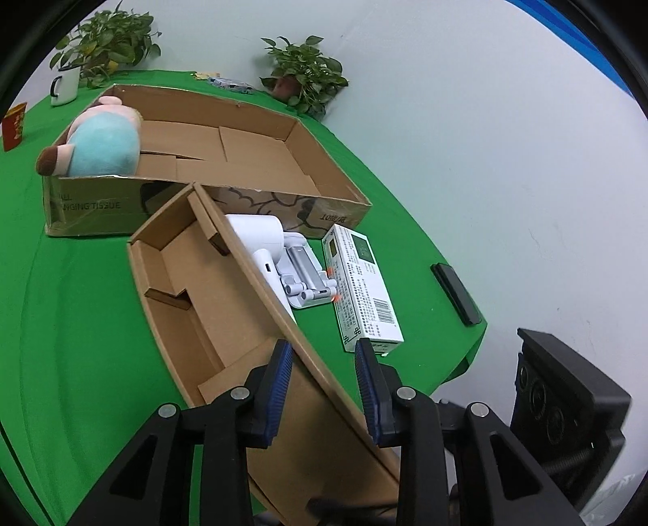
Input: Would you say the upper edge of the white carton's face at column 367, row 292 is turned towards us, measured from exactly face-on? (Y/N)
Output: N
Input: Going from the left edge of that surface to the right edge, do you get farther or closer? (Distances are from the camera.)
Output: farther
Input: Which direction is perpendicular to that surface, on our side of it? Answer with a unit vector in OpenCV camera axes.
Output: x=0.50, y=-0.63, z=-0.59
